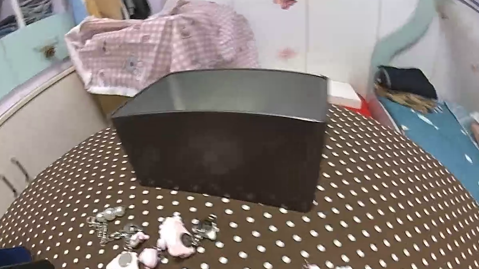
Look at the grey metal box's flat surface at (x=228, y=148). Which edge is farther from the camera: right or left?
left
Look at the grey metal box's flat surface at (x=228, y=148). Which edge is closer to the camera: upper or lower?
upper
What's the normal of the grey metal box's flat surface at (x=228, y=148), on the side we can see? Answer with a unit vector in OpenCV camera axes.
[-0.29, 0.50, -0.82]
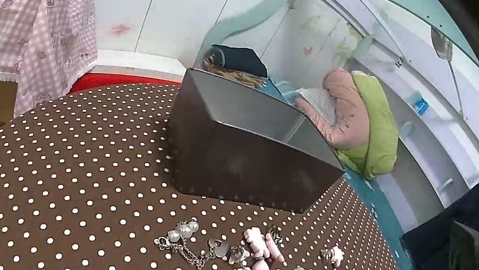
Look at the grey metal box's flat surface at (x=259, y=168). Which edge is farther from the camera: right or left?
right
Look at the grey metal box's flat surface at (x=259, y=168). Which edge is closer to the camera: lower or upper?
upper
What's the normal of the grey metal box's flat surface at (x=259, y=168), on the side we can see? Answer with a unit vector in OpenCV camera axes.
[0.27, 0.60, -0.75]
